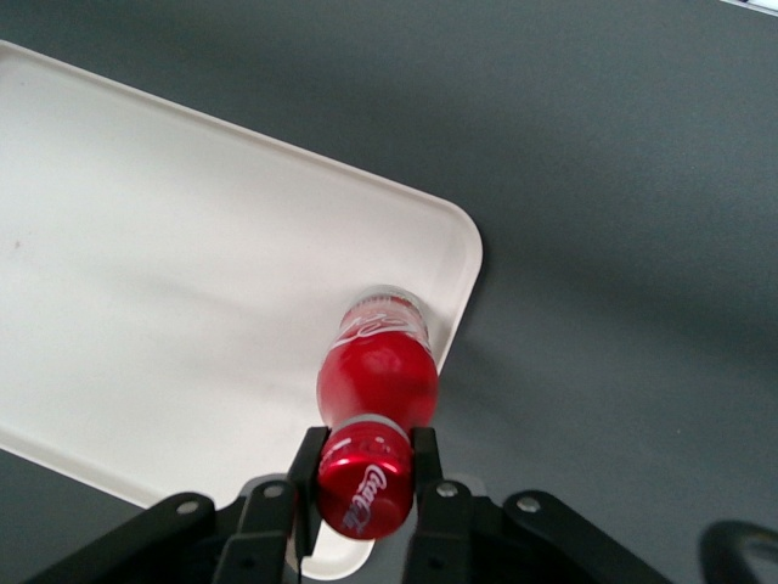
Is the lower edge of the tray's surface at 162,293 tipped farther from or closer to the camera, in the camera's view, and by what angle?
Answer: 3 degrees farther
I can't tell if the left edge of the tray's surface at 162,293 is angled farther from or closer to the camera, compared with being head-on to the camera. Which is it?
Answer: Farther
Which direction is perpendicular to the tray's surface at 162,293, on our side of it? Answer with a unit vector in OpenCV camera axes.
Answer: [-0.08, 0.04, -1.00]
